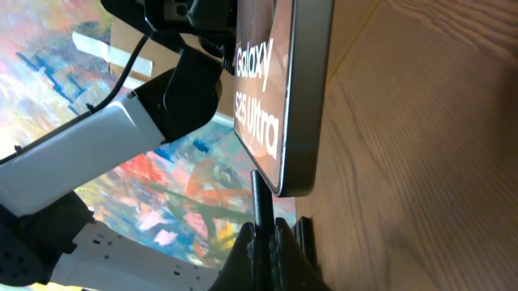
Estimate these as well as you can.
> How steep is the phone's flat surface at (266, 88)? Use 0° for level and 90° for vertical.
22 deg
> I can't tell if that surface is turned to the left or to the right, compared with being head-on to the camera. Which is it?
left
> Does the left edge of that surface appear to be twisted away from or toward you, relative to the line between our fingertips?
away
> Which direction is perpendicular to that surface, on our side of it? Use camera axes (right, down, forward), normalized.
(-0.97, 0.02, -0.24)
